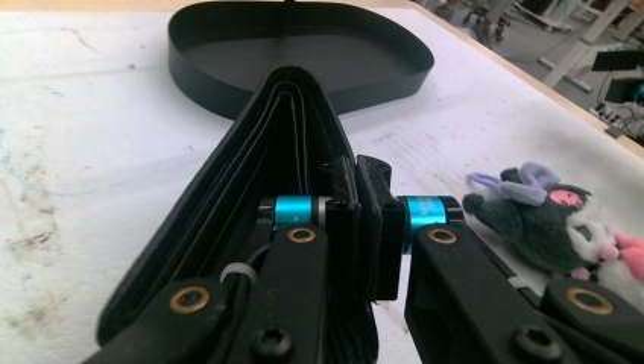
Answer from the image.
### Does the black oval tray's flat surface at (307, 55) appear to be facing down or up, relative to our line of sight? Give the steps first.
Normal (right, down, forward): (0.29, -0.64, -0.71)
Result: up

